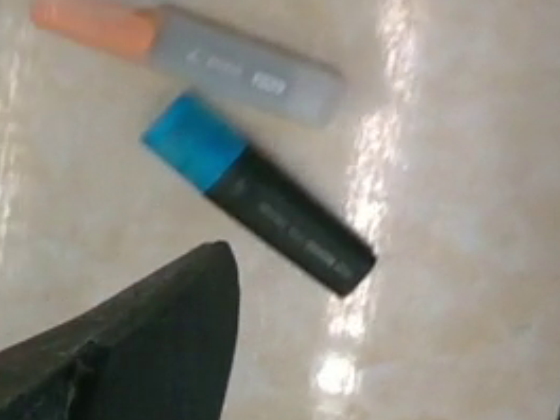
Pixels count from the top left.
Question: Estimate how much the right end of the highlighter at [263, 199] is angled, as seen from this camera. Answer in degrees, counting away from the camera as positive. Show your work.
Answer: Ends: right [362, 280]; left [160, 115]
Axis, left to right (right, down, forward): x=0.75, y=0.63, z=0.19
Result: 10

